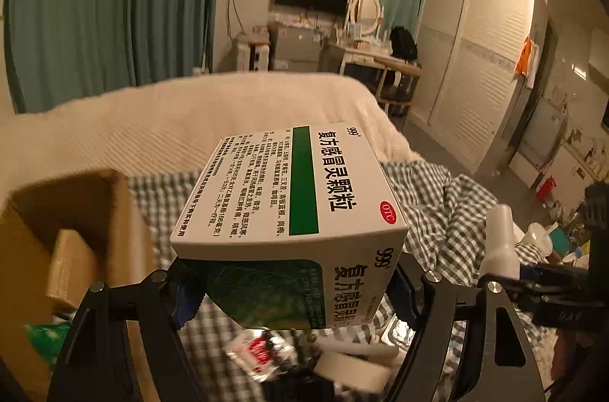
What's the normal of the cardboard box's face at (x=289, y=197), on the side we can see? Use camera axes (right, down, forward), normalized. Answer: [-0.08, -0.71, -0.70]
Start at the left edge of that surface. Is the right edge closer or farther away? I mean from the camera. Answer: closer
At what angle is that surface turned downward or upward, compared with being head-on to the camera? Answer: 46° up
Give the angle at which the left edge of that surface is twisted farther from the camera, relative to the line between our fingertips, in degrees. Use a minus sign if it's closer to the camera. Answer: 7
